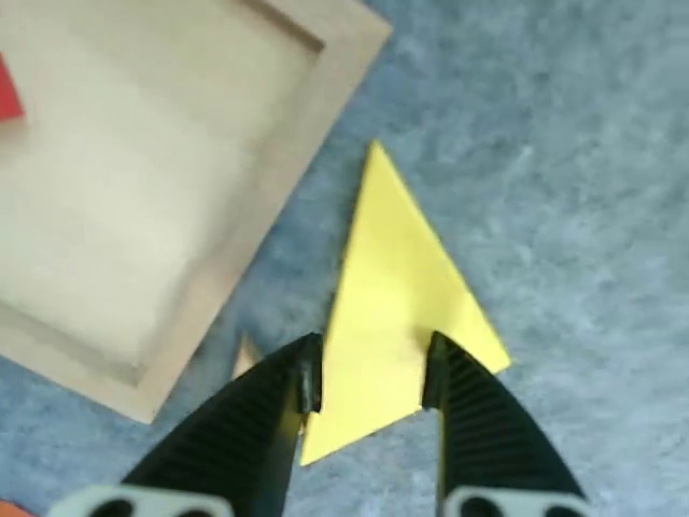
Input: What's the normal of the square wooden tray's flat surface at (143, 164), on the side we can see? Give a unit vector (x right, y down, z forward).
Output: (-0.05, 0.39, -0.92)
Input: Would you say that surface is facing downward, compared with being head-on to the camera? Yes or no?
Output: yes
